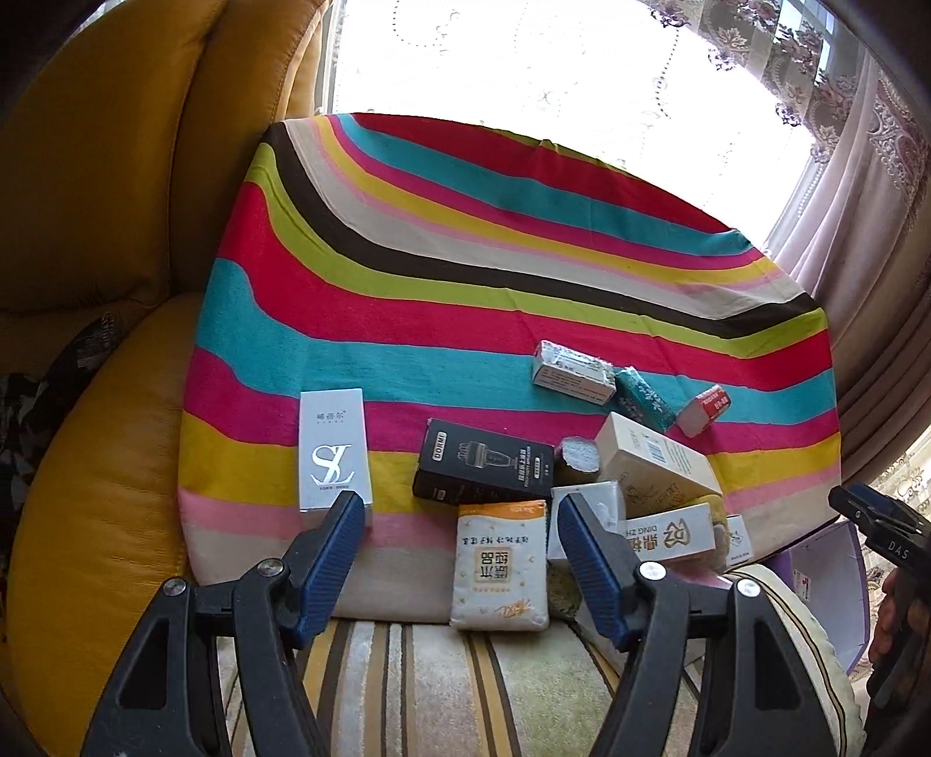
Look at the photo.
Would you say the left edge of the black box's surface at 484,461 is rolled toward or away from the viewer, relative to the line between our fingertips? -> Toward.
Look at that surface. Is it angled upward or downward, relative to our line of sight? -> Up.
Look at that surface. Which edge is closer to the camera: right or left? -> Left.
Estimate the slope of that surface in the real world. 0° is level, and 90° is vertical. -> 1 degree.
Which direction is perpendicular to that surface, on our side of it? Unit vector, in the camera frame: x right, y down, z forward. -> x=0.20, y=-0.64, z=-0.75
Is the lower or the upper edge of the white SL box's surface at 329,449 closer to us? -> Lower.
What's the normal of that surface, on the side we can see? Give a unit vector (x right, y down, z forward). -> x=0.21, y=-0.65, z=-0.73
